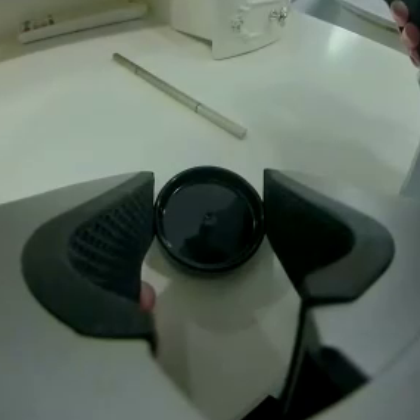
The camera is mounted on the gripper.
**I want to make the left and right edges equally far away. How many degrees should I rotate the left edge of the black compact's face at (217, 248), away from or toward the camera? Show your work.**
Normal (right, down, forward): (0.09, -0.17, -0.98)
Result: turn it 7° away from the camera

